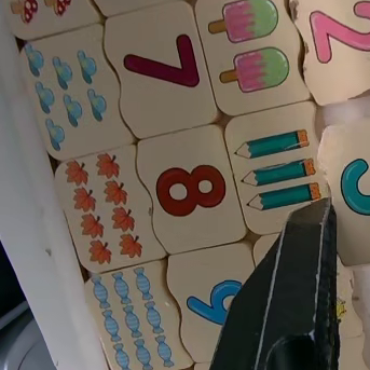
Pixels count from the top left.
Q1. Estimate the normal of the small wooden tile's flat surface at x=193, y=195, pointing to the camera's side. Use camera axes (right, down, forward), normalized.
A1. [-0.44, 0.16, -0.89]

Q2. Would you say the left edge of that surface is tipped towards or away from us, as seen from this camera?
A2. Away

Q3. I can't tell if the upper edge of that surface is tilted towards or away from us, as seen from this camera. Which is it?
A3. Towards

